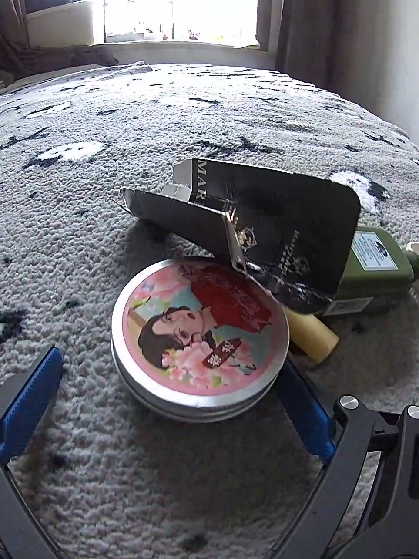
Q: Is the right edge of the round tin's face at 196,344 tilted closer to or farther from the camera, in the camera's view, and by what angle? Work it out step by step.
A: Normal (right, down, forward): x=0.14, y=-0.64, z=-0.76
Result: Farther by 7 degrees.
